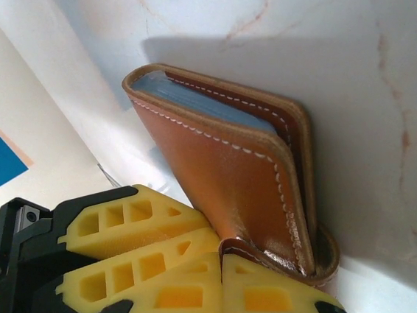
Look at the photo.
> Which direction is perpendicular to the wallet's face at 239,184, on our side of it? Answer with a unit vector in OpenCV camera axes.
[-0.72, 0.56, -0.40]
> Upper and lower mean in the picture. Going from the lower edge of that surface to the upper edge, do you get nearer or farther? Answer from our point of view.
nearer
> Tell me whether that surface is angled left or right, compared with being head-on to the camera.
left
